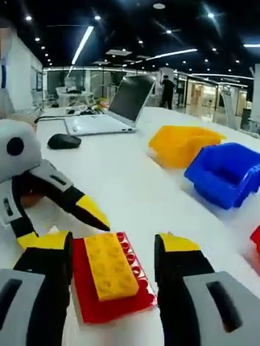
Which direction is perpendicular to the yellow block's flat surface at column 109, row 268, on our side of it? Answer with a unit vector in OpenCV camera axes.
(0.02, -0.89, -0.45)

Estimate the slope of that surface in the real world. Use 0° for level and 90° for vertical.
3°

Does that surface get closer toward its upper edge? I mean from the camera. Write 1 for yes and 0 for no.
0

